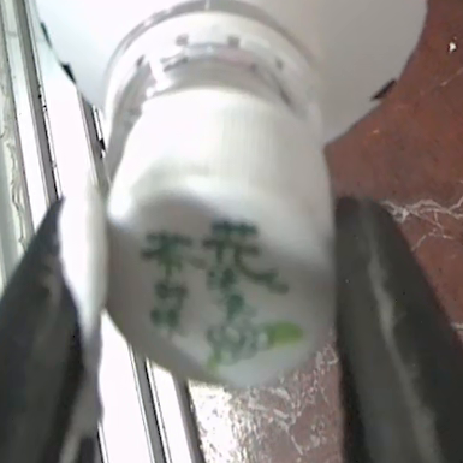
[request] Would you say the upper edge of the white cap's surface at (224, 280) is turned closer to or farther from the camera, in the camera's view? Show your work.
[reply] Normal (right, down, forward): (-0.09, 0.53, -0.84)
Result: closer
